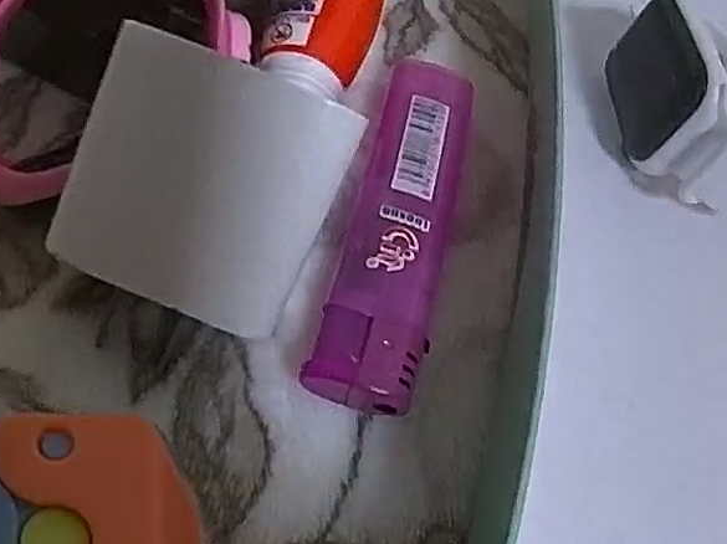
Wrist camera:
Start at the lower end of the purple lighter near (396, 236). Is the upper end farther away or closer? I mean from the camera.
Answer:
farther away
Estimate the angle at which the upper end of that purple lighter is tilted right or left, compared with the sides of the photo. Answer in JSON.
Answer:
{"direction": "right", "degrees": 14}
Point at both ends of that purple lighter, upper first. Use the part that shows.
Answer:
(433, 63) and (349, 408)
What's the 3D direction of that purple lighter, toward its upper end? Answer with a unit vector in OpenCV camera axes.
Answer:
[0.25, -0.83, 0.50]
